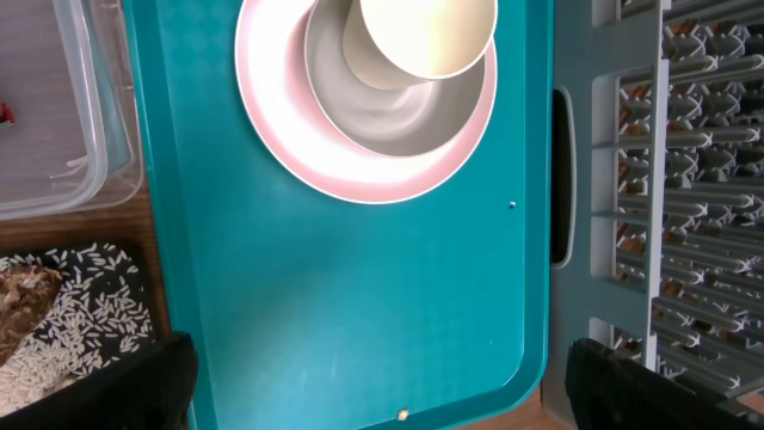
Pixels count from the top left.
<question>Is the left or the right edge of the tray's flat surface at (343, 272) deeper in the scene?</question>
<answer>right</answer>
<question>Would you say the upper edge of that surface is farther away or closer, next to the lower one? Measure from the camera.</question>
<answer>closer</answer>
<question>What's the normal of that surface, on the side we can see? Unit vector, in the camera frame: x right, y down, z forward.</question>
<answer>(0.31, 0.14, -0.94)</answer>
